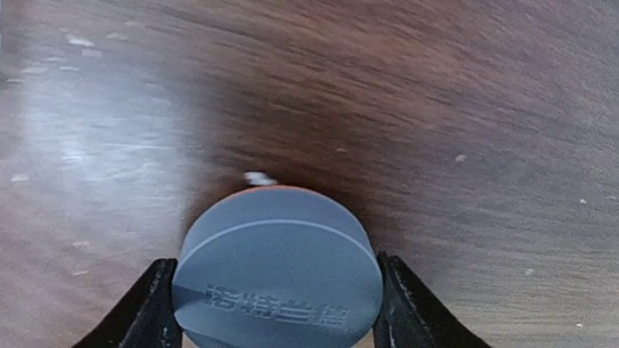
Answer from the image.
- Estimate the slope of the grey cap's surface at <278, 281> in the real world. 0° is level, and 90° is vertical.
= 2°.
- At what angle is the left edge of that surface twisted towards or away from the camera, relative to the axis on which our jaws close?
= Towards the camera by 1°.
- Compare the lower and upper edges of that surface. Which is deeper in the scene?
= The lower edge.
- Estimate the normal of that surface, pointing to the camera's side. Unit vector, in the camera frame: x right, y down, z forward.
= x=0.11, y=0.35, z=-0.93
